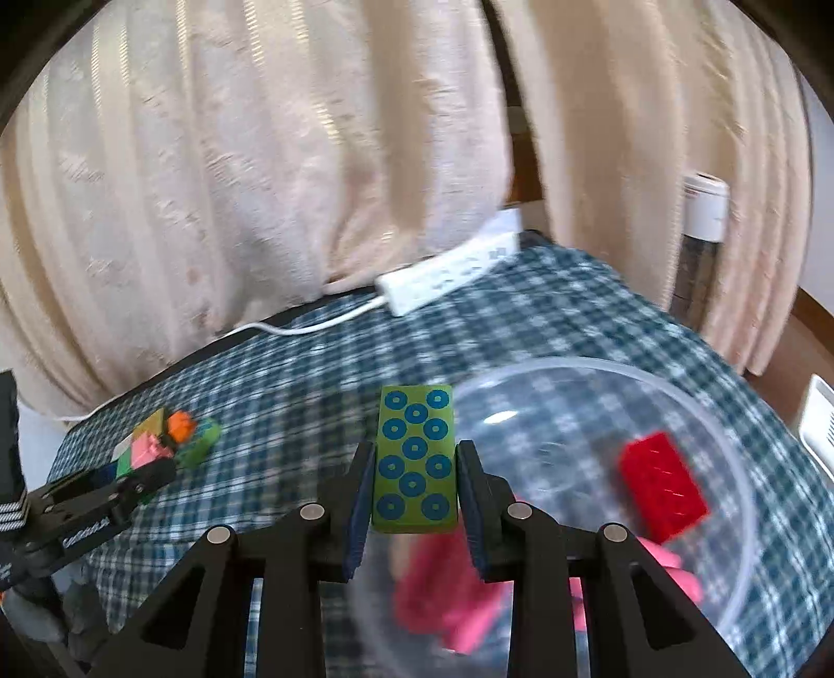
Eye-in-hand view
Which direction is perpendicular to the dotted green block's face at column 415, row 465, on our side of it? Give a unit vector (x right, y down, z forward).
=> [-0.05, -0.67, -0.74]
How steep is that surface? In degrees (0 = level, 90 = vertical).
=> 16°
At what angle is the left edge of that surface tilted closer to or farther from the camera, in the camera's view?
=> Farther from the camera by 4°
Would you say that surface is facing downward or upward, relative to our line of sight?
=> Upward
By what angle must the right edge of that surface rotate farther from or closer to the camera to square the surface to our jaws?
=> Turn it farther from the camera by 3°
